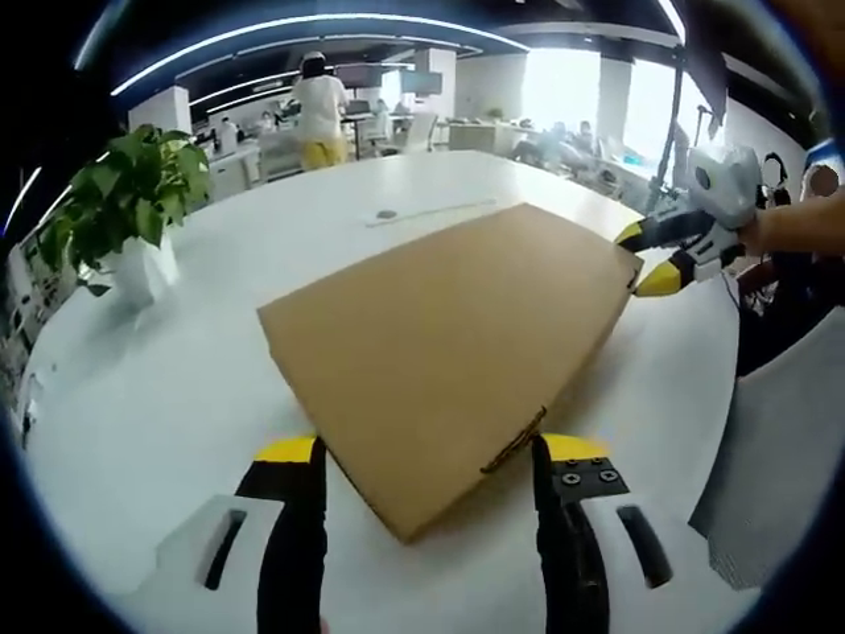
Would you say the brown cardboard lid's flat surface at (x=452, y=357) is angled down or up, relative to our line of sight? up
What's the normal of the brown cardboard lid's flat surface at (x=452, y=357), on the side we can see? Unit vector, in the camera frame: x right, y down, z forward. x=0.01, y=-0.72, z=-0.70
